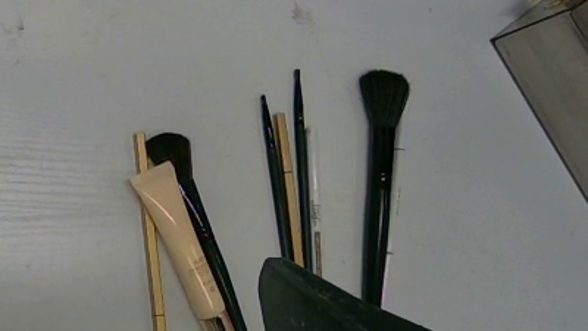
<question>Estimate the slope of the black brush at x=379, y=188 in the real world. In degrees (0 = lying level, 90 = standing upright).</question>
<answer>3 degrees.</answer>
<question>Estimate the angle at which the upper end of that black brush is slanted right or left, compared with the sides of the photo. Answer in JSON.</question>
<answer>{"direction": "right", "degrees": 3}</answer>
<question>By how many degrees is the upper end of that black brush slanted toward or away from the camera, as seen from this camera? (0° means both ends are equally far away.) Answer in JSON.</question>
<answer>{"direction": "away", "degrees": 6}</answer>
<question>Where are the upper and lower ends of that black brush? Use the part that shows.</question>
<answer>x=385, y=70 and x=372, y=304</answer>
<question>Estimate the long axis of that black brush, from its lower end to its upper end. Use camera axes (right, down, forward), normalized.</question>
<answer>[0.05, -0.99, 0.14]</answer>
